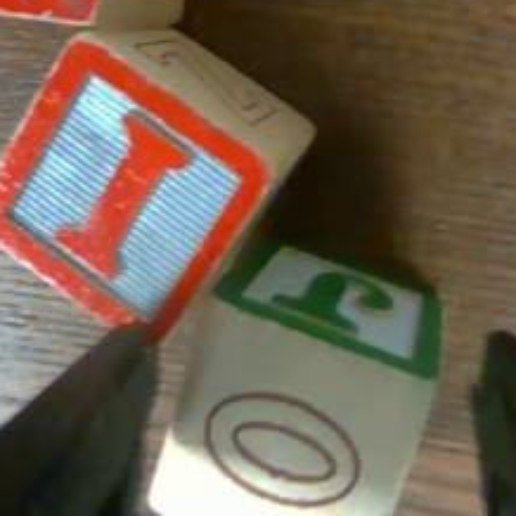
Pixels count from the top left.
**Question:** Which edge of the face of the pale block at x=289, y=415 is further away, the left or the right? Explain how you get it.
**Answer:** Normal (right, down, forward): [-0.24, 0.27, -0.93]
Result: The left edge

